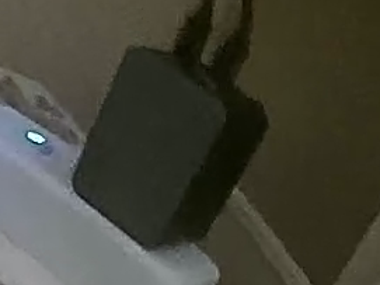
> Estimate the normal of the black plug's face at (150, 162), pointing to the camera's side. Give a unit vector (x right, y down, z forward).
[-0.40, 0.05, -0.91]
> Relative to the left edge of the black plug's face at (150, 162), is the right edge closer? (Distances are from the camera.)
Yes
